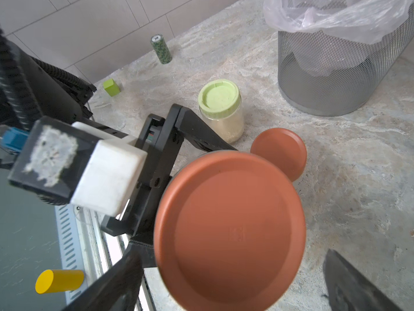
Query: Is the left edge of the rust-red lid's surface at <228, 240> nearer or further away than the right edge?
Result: Nearer
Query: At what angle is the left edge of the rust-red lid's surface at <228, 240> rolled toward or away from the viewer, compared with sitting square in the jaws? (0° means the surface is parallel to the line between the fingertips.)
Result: 13 deg toward
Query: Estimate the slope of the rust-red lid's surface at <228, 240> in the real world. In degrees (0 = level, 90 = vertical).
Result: 36 deg
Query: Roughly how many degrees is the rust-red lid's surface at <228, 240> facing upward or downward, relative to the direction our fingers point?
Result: 29 deg up
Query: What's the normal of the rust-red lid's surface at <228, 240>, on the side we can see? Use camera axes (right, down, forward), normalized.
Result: (0.11, 0.00, -0.99)
